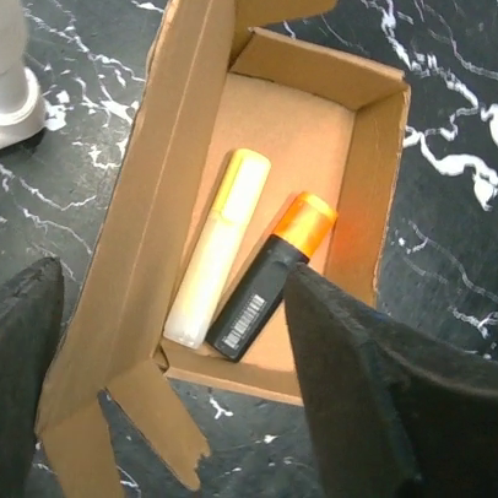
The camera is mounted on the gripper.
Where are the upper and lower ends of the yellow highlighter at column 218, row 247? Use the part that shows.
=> column 256, row 152 and column 179, row 343
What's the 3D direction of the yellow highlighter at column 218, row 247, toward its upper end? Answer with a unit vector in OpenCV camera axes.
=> x=0.37, y=-0.93, z=0.05
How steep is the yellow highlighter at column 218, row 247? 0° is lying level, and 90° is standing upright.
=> 4°.
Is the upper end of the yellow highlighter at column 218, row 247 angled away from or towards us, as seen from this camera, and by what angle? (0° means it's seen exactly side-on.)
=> 2° away.
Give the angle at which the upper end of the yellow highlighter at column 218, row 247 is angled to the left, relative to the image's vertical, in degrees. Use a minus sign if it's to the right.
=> -22
